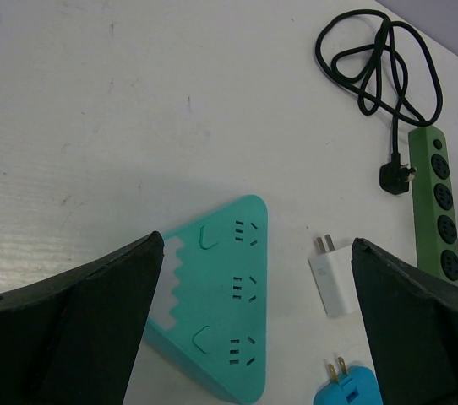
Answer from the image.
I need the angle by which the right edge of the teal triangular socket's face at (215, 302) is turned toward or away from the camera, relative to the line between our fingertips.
Away by 43°.
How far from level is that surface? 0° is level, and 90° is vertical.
11°.
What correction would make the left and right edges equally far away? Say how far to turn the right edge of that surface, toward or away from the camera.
Turn it toward the camera by 34°.
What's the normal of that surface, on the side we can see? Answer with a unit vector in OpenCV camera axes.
x=0.59, y=-0.25, z=-0.77
